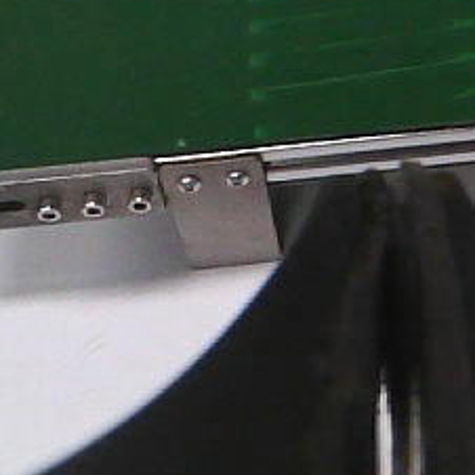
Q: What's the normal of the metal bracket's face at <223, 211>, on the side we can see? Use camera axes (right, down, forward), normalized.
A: [0.02, 0.87, -0.49]
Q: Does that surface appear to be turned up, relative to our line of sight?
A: Nope
